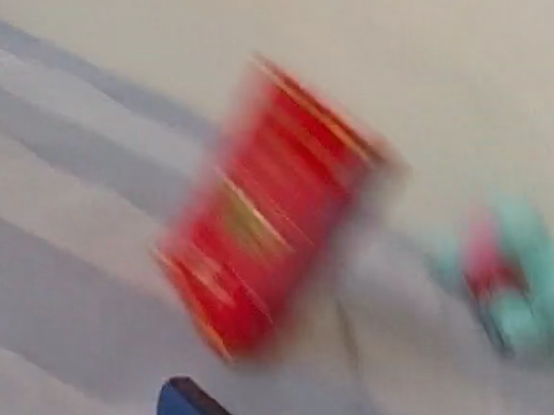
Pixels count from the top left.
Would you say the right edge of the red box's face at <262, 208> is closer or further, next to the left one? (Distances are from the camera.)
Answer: Closer
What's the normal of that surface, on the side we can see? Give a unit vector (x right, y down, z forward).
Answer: (-0.63, -0.10, -0.77)
